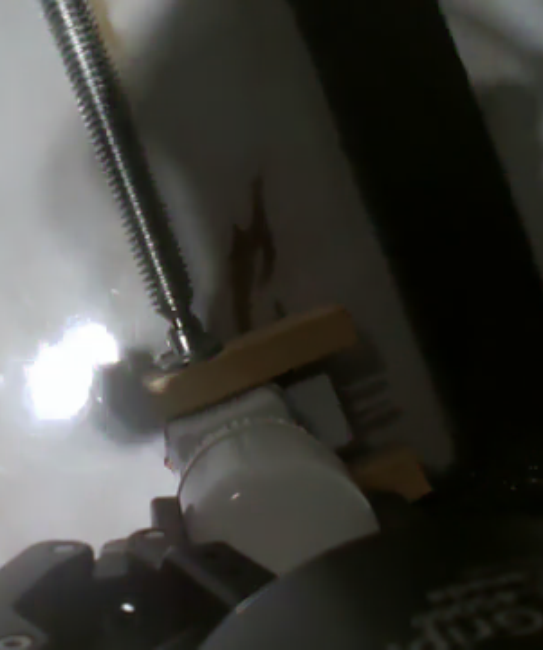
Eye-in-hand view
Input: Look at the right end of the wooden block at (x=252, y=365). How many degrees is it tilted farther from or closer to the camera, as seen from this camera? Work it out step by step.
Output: Ends: right (x=352, y=323); left (x=155, y=406)
Axis, left to right (right, down, forward): x=0.83, y=-0.34, z=0.45
Result: farther by 25°
